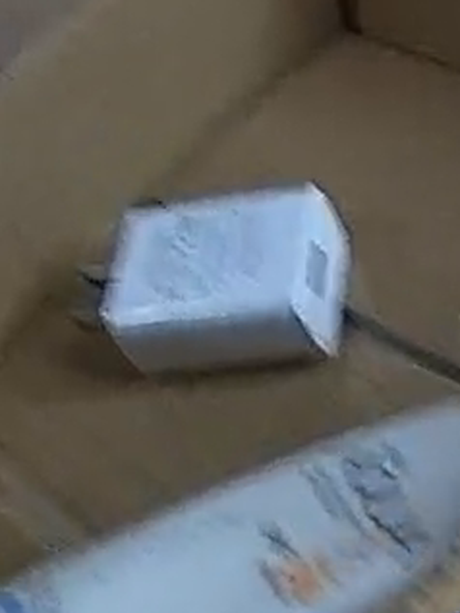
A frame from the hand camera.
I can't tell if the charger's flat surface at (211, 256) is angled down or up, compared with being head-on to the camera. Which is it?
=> Up.
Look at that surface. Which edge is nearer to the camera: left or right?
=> Right.
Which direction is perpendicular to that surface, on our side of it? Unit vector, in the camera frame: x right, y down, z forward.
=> (-0.36, -0.55, -0.75)
